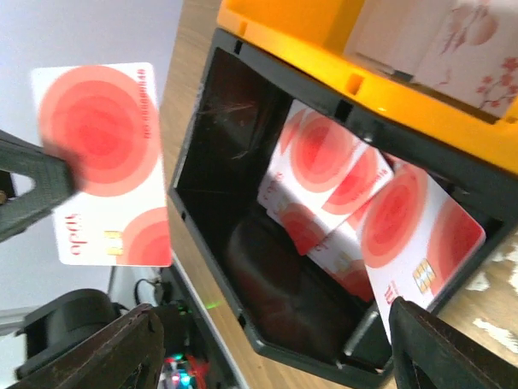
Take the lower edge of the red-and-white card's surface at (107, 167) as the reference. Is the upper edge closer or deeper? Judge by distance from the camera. Closer
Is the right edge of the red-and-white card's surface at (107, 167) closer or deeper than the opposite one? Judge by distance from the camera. Closer
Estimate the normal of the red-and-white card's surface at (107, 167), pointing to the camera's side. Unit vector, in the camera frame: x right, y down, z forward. [-0.10, 0.20, -0.97]
